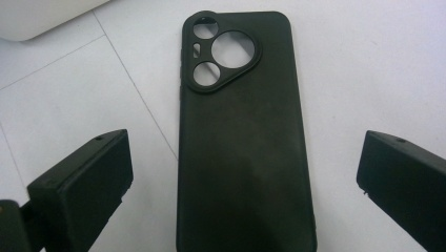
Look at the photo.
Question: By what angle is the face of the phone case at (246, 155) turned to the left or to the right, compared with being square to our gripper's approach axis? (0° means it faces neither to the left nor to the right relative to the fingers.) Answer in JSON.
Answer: {"direction": "right", "degrees": 1}

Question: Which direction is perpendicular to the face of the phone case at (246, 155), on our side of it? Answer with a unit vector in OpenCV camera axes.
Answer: (0.02, -0.25, -0.97)

